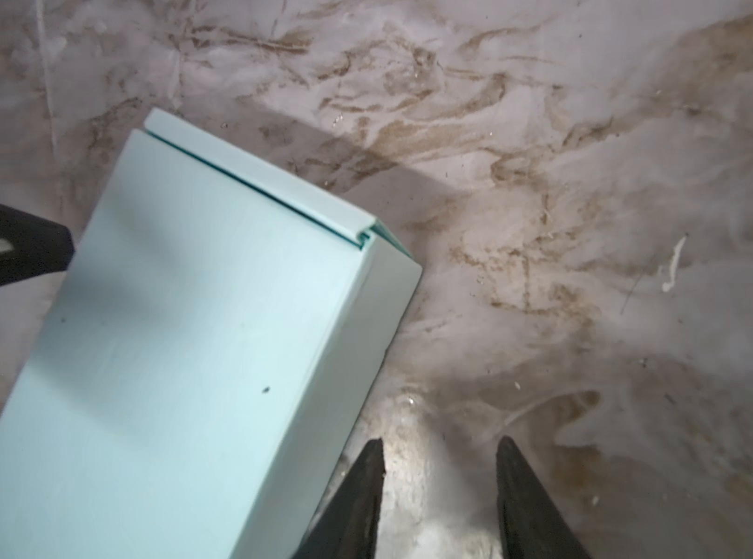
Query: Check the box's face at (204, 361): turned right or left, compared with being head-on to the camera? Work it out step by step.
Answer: Normal (right, down, forward): (-0.40, -0.13, -0.91)
Result: left
